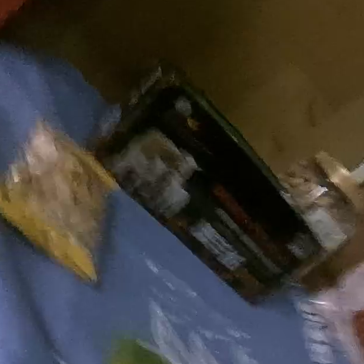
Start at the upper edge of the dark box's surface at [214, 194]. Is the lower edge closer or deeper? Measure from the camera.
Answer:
Deeper.
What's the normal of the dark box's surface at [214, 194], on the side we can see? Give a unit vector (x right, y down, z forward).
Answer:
x=0.11, y=0.38, z=-0.92
